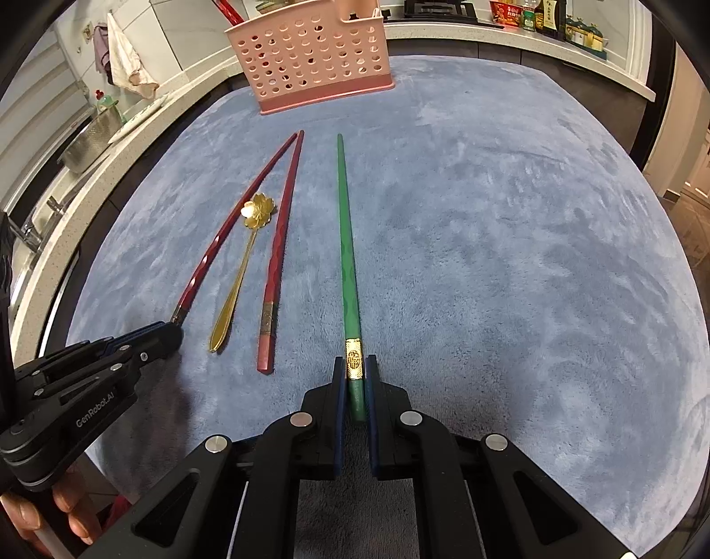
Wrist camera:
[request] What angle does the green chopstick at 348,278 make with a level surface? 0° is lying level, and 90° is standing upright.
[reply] 2°
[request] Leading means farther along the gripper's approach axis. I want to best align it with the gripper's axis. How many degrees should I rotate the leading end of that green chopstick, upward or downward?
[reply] turn it 46° downward
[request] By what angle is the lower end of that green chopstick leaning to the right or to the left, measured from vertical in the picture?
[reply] 4° to the right
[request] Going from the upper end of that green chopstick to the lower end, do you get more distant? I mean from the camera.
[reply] no
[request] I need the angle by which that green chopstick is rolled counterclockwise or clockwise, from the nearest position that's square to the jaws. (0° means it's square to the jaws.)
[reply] 6° counterclockwise
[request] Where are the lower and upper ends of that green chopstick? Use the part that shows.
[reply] 359,422 and 339,133
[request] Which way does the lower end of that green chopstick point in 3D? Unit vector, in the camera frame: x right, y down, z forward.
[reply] x=0.07, y=0.83, z=-0.55
